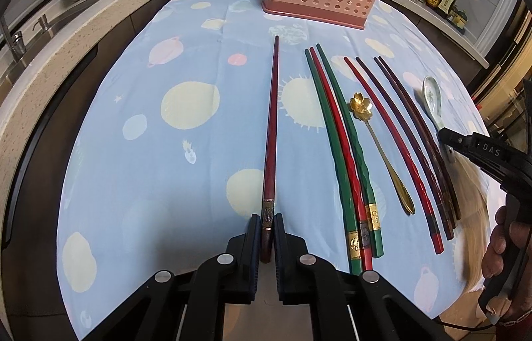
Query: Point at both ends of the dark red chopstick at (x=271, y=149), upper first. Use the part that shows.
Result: (x=276, y=35) and (x=264, y=263)
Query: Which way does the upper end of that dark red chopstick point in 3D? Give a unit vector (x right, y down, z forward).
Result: x=0.06, y=-0.91, z=0.41
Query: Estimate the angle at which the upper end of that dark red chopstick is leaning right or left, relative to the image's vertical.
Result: 3 degrees right
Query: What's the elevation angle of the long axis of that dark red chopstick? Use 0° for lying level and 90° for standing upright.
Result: 1 degree
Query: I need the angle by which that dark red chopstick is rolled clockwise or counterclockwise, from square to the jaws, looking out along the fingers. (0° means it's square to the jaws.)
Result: 4 degrees clockwise
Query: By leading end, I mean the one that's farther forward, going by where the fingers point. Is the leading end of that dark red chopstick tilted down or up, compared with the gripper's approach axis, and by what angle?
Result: 49 degrees up
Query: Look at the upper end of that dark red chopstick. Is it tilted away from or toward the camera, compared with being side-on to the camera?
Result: Away from the camera
